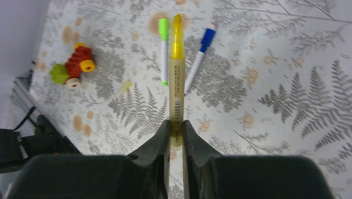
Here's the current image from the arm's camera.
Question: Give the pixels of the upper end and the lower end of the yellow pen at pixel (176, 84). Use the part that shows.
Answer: (178, 14) and (175, 150)

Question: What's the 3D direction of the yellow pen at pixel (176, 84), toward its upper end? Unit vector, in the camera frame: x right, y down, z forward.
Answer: (0.02, -0.90, -0.43)

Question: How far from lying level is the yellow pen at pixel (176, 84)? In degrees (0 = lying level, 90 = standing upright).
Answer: 21 deg.

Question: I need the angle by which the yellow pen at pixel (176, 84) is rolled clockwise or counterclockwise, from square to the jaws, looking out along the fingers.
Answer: Clockwise by 2 deg.

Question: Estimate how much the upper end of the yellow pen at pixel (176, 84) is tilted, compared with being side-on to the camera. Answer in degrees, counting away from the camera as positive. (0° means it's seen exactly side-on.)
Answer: -24

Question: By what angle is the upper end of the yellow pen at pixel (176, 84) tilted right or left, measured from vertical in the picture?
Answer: Right by 1 deg.

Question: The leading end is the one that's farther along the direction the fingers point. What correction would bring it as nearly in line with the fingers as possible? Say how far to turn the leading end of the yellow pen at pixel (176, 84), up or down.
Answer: Turn it down by 66 deg.

